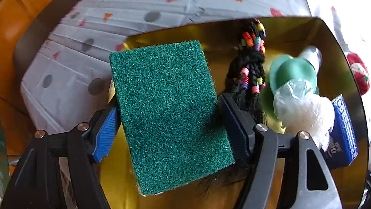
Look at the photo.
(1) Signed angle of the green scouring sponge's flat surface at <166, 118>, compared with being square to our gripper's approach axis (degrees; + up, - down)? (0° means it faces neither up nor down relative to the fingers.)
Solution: 38
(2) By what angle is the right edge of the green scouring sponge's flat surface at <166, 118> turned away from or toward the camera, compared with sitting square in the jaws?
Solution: away by 6 deg
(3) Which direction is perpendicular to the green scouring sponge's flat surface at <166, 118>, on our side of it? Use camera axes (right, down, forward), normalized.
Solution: [0.20, -0.07, -0.98]
